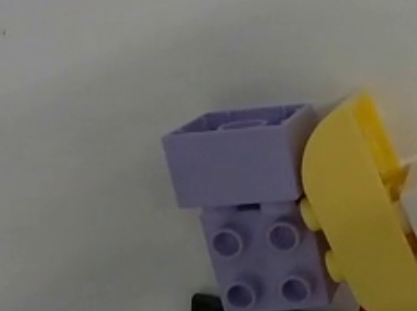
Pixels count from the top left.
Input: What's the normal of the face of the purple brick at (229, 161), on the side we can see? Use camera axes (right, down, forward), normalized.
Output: [-0.34, 0.24, -0.91]
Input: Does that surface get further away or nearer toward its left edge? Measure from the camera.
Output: further away
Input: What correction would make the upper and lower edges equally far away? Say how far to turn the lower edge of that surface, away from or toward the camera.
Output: turn it toward the camera by 15 degrees
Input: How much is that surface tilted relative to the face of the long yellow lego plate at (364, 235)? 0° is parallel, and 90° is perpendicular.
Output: 2 degrees
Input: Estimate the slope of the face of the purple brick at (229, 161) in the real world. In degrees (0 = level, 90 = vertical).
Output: 0 degrees
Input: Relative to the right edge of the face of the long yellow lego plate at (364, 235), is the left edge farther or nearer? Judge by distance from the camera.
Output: farther
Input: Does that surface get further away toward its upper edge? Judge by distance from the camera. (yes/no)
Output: no
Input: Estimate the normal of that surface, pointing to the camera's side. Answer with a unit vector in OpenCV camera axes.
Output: [-0.37, 0.25, -0.90]
